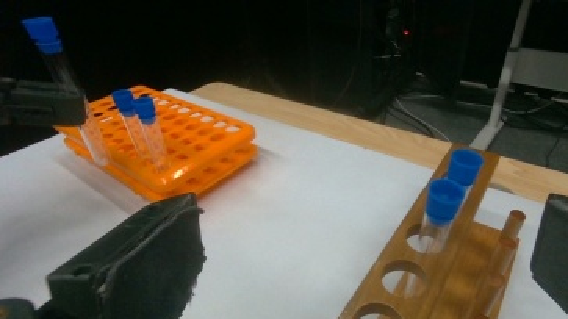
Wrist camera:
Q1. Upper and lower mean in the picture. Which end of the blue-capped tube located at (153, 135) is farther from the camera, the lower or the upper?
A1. lower

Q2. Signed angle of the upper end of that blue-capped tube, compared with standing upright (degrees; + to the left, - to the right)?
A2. -6

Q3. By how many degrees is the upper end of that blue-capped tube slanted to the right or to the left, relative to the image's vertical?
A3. left by 16 deg

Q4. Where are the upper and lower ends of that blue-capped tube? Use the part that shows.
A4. (142, 97) and (163, 171)

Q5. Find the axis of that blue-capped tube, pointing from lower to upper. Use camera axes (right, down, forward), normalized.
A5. (-0.01, -0.84, -0.54)

